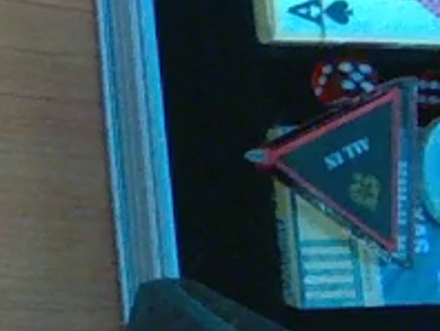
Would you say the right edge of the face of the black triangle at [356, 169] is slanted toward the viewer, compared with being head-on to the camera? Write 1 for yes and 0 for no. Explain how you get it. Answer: Normal (right, down, forward): x=0.58, y=0.04, z=-0.82
Result: 0
